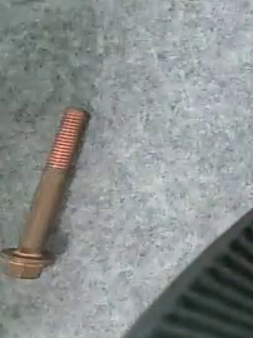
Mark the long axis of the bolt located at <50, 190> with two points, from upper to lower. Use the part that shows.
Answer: <80, 109> and <20, 278>
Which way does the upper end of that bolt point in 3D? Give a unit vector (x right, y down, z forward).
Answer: [0.27, -0.96, -0.06]
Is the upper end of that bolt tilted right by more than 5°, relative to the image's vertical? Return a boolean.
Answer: true
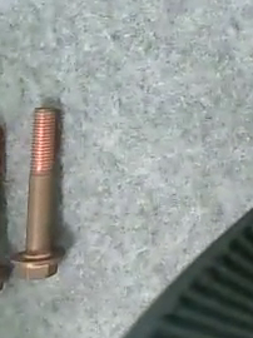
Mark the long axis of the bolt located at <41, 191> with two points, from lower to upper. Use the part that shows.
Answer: <37, 279> and <46, 108>
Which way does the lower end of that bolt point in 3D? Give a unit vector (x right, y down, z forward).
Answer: [-0.02, 0.99, 0.15]
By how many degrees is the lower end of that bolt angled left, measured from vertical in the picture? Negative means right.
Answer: 3
